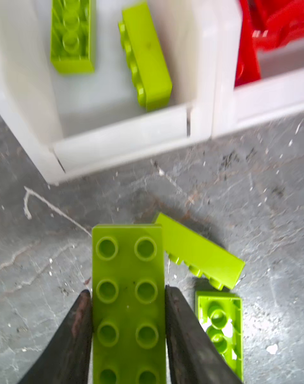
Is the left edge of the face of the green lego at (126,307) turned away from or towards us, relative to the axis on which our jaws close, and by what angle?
Away by 4°.
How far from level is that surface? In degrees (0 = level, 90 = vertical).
1°.
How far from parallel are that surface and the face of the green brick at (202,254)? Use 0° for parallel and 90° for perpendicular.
1°.
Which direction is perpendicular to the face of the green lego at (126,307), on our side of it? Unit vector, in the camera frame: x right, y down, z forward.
x=0.03, y=-0.06, z=-1.00
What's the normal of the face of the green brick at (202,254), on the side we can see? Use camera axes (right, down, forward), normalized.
x=0.03, y=-0.04, z=-1.00
